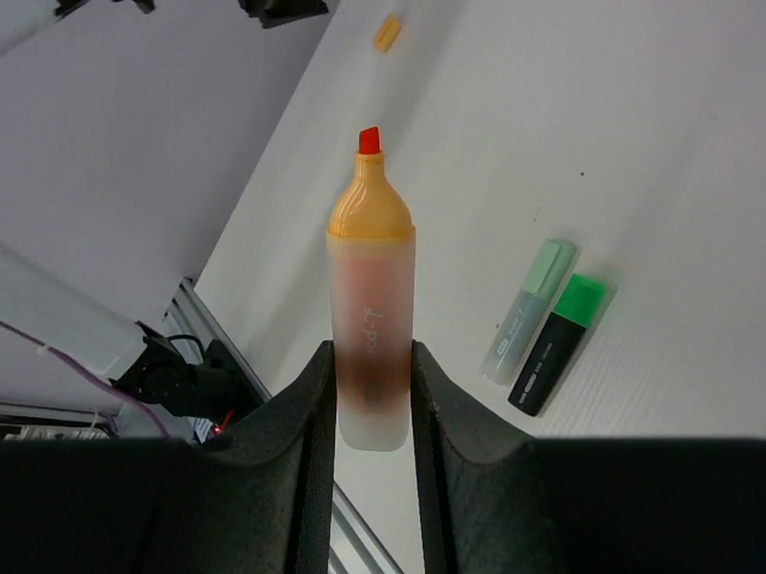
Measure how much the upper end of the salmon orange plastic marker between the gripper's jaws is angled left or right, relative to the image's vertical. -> 2° left.
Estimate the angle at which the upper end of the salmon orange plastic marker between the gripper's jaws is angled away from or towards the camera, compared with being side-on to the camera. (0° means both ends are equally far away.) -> 27° towards.
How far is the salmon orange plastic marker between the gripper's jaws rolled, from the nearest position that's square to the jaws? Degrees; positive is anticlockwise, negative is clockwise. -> 1
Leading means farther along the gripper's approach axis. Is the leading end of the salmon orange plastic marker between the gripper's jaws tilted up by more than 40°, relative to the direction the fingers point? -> Yep.
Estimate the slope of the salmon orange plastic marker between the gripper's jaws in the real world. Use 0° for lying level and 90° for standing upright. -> 34°.
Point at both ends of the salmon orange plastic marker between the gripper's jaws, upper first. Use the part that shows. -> (365, 128) and (375, 450)
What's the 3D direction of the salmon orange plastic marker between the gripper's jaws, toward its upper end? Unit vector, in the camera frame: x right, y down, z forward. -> x=-0.02, y=-0.92, z=-0.40
